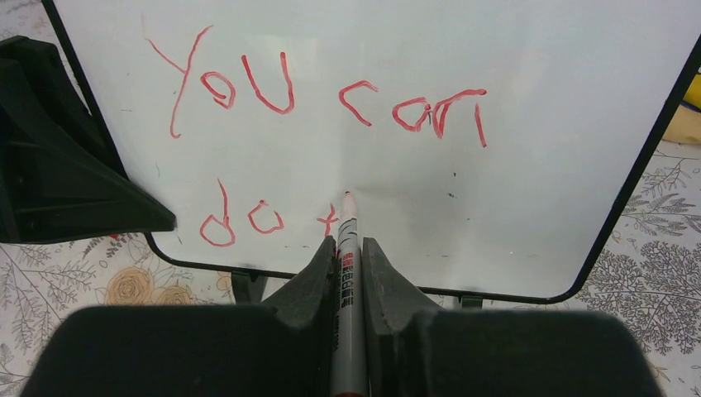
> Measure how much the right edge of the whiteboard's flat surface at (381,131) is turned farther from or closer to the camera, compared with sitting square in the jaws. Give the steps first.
Normal (right, down, forward): x=-0.16, y=0.54, z=-0.83
Line between the fingertips: x=1.00, y=-0.01, z=-0.02
Result: 9° closer.
